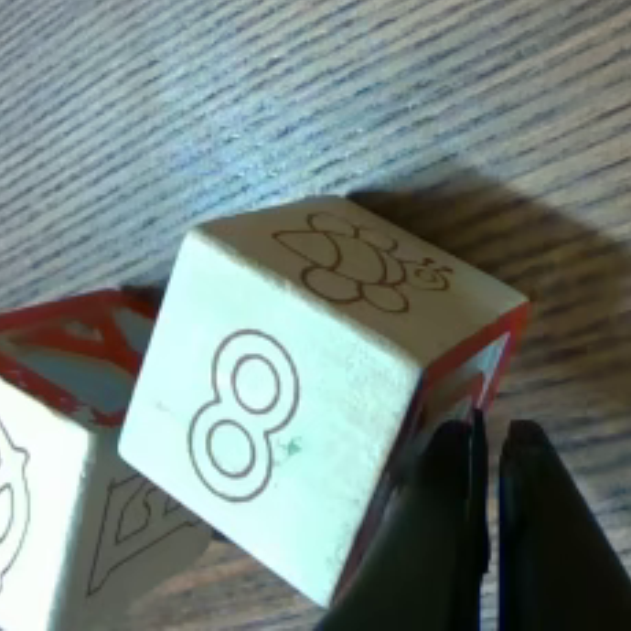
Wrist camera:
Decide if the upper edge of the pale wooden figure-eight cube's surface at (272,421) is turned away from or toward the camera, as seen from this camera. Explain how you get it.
Normal (right, down, forward): [-0.52, 0.22, -0.83]
Result: toward
